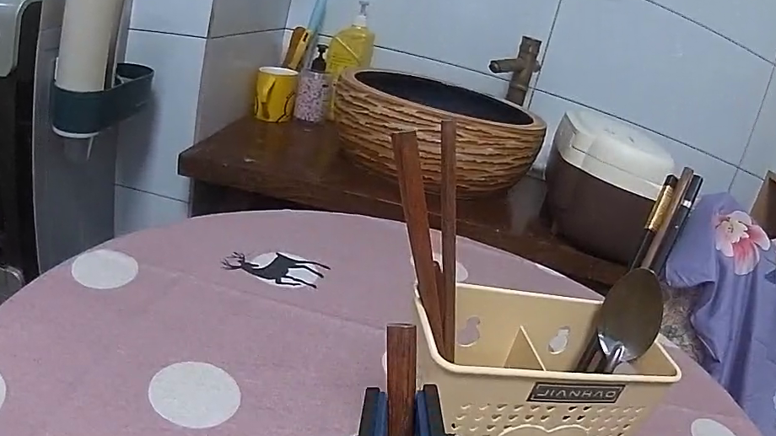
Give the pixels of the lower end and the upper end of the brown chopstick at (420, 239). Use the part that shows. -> (439, 348) and (401, 131)
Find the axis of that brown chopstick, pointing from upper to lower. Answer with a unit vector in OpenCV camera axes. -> [0.18, 0.93, 0.31]
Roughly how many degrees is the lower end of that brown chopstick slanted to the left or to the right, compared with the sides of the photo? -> 10° right
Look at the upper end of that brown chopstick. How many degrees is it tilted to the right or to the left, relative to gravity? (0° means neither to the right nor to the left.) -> 24° left
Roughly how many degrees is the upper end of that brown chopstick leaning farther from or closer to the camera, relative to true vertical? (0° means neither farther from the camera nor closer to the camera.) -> 1° farther
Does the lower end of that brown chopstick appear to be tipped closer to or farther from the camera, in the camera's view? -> farther
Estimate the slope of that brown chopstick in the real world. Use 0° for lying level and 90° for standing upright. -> 66°
